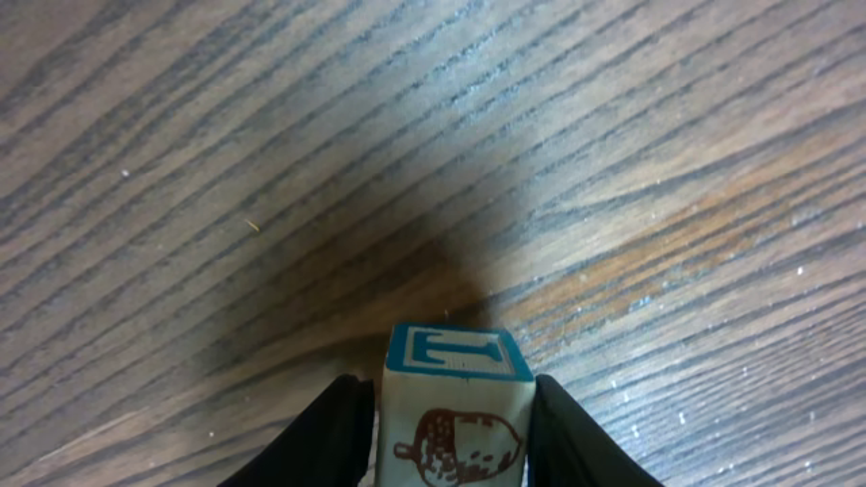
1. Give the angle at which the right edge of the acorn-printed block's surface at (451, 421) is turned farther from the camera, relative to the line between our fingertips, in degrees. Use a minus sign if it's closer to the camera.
2
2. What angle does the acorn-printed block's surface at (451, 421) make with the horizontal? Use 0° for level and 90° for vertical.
7 degrees.
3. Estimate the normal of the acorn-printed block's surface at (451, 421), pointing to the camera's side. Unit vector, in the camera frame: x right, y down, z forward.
(0.02, 0.02, -1.00)
